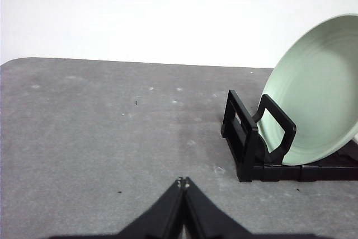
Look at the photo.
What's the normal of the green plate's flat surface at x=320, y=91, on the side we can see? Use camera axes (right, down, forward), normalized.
(-0.91, -0.21, -0.34)

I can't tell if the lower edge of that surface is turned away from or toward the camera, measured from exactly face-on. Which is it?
Toward the camera

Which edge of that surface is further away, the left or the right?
The left edge

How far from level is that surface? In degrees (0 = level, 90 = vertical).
73 degrees

